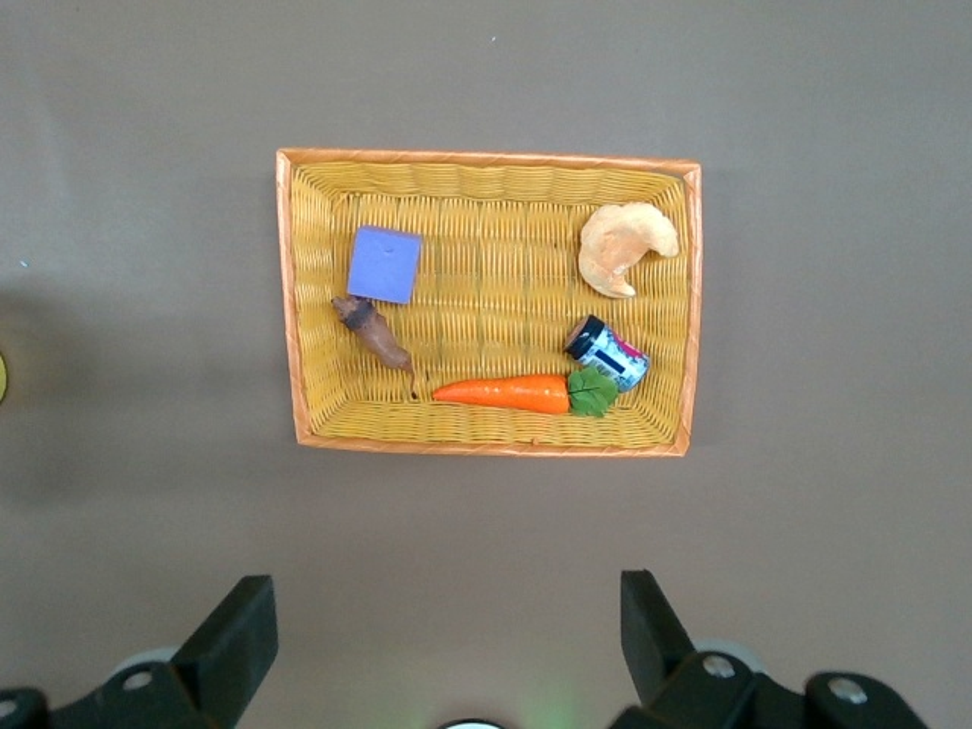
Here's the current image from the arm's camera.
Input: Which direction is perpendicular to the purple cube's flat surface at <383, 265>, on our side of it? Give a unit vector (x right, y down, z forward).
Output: (0.05, 0.29, -0.96)
